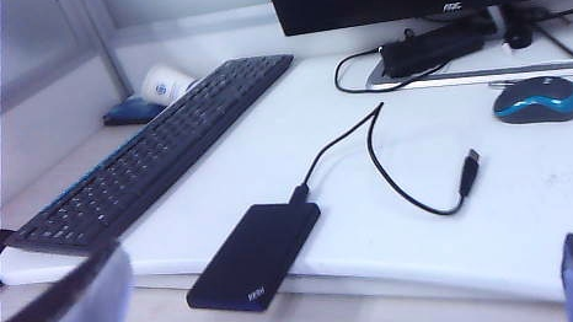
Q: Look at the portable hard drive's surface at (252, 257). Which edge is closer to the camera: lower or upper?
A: lower
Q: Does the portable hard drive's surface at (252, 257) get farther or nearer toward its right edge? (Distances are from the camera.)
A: nearer
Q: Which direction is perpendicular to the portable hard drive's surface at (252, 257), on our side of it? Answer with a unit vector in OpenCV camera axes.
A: (-0.35, -0.80, -0.49)
